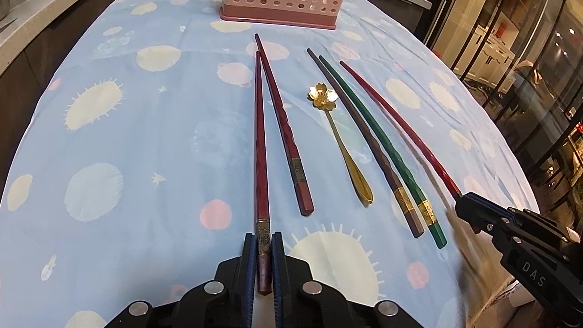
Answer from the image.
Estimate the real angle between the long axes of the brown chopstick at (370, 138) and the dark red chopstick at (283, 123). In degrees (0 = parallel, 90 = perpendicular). 5°
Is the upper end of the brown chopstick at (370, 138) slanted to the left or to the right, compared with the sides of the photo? Left
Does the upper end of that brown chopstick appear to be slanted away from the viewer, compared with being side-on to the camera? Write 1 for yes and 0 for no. 1
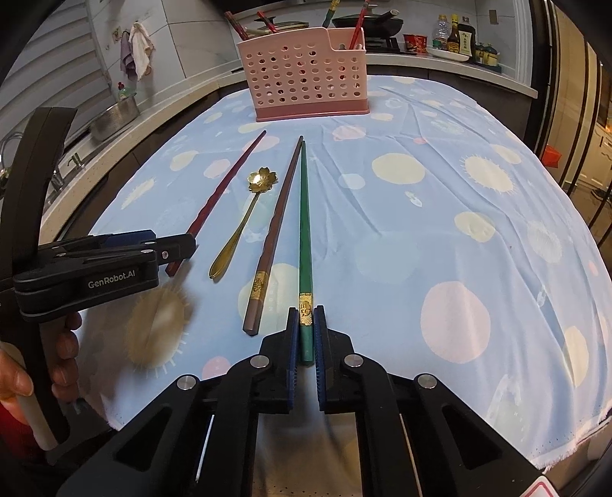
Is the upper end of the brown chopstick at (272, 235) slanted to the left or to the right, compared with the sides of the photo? Right
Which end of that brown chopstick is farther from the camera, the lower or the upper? Upper
